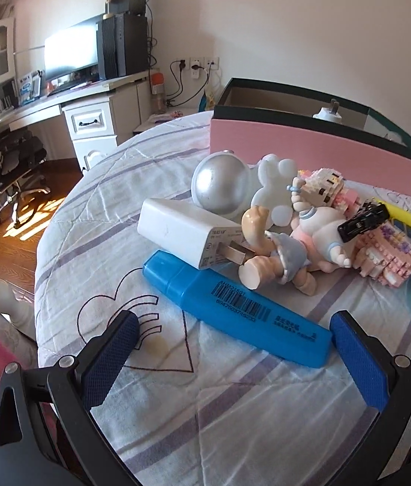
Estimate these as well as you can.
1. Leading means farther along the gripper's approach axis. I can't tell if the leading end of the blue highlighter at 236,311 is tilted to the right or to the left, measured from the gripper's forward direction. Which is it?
To the left
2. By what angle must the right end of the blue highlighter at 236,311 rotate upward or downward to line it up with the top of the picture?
Turn it 26 degrees upward
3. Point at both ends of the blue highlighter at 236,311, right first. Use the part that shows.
329,353 and 145,262
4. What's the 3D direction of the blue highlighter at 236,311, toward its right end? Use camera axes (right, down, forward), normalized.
[0.86, 0.41, -0.32]
